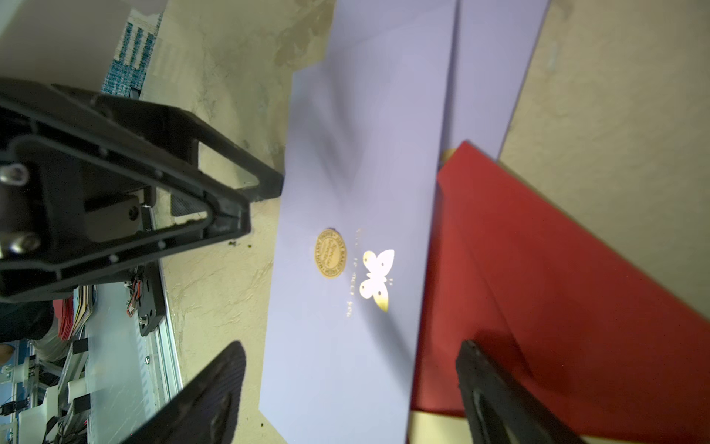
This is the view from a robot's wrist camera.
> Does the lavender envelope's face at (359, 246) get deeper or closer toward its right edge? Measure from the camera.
Closer.
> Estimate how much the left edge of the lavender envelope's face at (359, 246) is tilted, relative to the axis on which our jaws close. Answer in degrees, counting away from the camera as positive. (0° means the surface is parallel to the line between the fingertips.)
38
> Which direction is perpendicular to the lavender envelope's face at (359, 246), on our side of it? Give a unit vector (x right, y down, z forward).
[-0.60, -0.04, -0.80]
